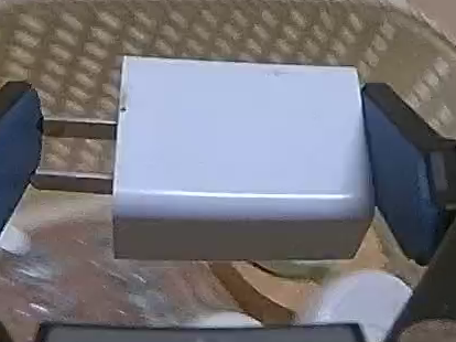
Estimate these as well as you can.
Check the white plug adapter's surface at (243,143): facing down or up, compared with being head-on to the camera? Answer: Up
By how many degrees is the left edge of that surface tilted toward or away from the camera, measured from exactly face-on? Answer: Toward by 4 degrees
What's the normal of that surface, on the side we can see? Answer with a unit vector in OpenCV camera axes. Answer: (0.05, -0.46, -0.88)
